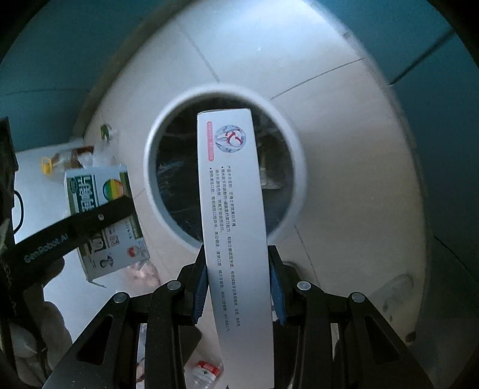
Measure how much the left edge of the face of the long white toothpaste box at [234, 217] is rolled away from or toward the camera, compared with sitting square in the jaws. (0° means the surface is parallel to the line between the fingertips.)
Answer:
Toward the camera by 3°
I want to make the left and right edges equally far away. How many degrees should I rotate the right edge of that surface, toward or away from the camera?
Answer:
Turn it toward the camera by 2°
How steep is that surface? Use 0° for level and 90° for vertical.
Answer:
35°
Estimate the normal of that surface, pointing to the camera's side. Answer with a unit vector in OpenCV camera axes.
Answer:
[0.07, -0.19, -0.98]
